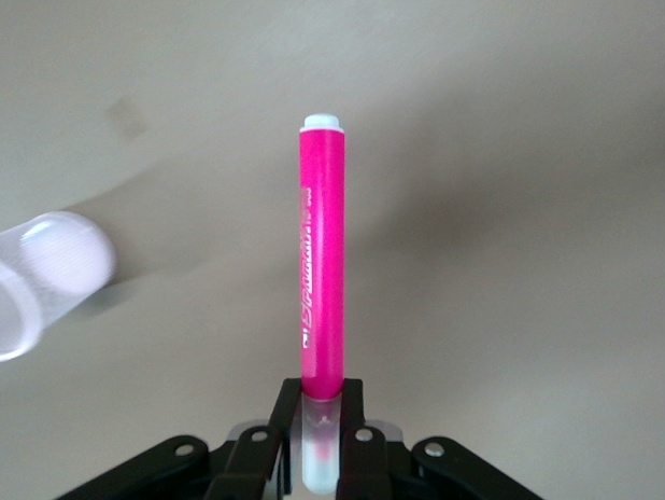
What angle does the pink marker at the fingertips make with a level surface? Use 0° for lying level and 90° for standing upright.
12 deg
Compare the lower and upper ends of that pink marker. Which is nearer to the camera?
the upper end
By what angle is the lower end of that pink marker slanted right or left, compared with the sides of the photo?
1 deg right
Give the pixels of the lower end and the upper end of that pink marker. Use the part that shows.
(324, 399) and (321, 114)
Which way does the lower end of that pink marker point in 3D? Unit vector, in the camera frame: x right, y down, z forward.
x=0.01, y=0.98, z=0.21
